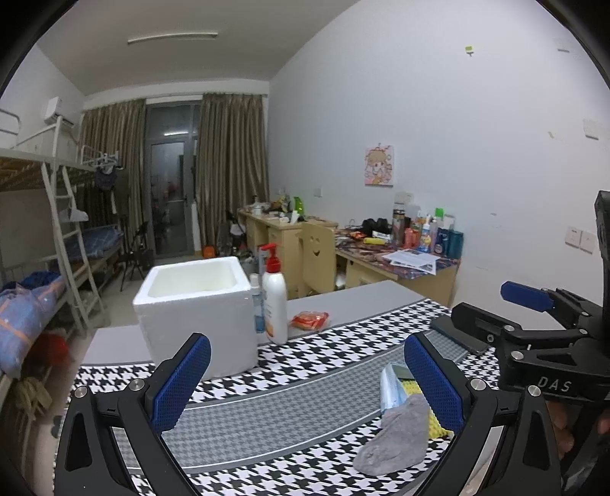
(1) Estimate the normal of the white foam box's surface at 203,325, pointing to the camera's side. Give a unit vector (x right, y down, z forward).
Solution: (0.41, 0.27, -0.87)
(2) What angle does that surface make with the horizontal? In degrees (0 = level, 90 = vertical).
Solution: 87°
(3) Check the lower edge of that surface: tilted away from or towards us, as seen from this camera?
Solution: Away from us
